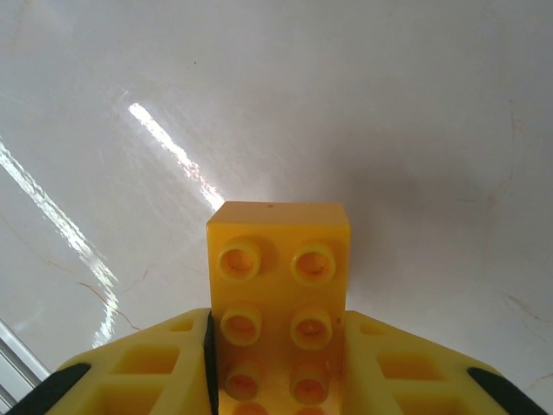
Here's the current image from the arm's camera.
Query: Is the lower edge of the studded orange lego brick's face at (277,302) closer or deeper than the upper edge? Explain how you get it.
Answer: Normal (right, down, forward): (-0.05, 0.24, -0.97)
Result: deeper
